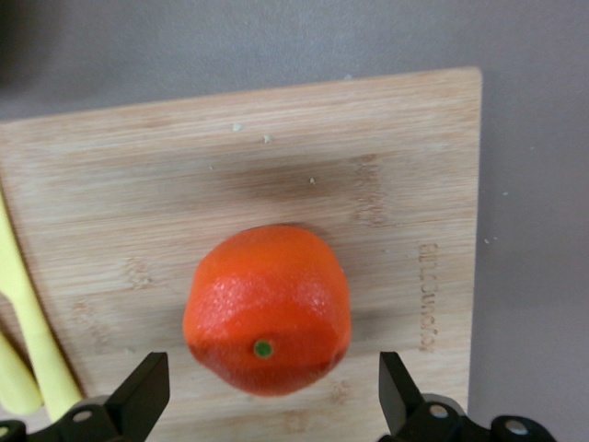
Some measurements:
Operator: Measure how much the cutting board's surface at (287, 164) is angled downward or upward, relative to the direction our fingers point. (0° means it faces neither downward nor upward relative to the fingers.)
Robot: Down by 13 deg
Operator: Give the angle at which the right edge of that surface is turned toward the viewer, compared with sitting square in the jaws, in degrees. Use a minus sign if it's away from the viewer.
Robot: -2
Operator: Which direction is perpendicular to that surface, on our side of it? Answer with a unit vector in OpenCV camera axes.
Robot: [0.03, 0.29, -0.96]
